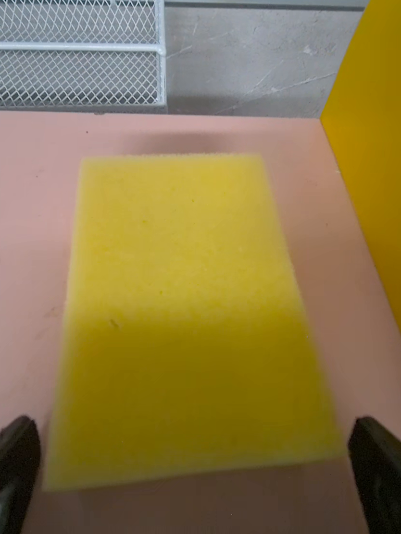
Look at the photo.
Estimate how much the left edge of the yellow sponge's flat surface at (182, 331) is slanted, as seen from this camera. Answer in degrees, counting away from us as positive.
-1
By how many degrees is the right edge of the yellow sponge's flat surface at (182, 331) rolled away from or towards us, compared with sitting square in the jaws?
away by 2°
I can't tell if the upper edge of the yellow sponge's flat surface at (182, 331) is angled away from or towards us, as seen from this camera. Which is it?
away
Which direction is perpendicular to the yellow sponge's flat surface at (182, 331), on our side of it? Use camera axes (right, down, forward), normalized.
[0.06, -0.48, -0.88]
